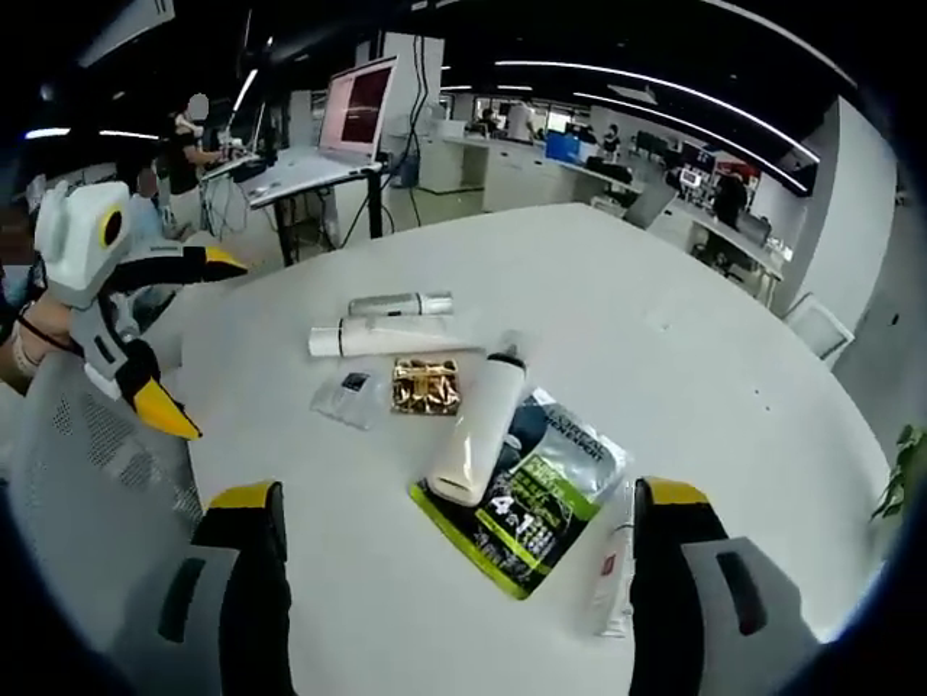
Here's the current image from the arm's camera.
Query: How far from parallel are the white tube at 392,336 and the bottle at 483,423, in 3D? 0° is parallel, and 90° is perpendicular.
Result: 53°
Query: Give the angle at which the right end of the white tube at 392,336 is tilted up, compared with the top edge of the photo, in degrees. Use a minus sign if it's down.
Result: 3
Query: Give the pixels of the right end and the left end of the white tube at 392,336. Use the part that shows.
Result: 476,332 and 308,340
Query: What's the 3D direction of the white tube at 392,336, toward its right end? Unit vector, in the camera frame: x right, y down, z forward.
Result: x=0.94, y=-0.05, z=0.33
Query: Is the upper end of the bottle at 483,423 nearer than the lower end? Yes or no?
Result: No
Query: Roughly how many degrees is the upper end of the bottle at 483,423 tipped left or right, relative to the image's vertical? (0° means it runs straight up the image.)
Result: Right by 23°
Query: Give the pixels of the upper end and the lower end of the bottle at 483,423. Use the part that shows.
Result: 514,344 and 450,500
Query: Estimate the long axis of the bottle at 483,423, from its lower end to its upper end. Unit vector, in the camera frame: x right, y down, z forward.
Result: x=0.36, y=-0.62, z=0.70
